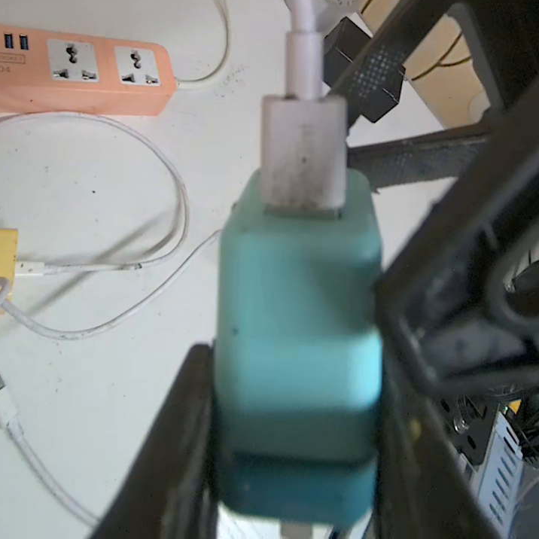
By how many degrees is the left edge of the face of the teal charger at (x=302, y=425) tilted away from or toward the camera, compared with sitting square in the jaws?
away from the camera by 2 deg

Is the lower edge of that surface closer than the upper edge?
no

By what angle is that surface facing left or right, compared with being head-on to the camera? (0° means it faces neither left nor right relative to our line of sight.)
left by 1 deg

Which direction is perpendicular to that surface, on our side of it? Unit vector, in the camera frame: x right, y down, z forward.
(-0.08, 0.36, -0.93)

